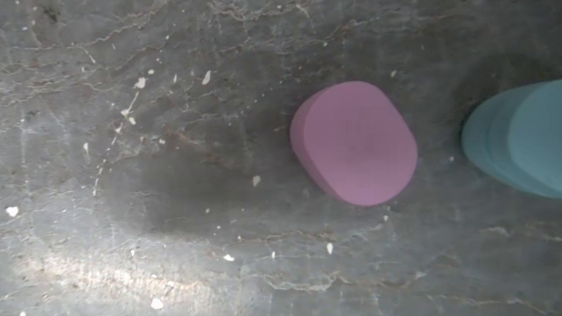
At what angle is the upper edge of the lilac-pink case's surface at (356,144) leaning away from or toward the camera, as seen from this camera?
2 deg toward the camera
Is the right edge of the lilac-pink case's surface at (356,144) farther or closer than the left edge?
Farther
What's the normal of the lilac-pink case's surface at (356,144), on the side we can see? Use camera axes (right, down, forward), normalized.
x=0.31, y=0.05, z=-0.95
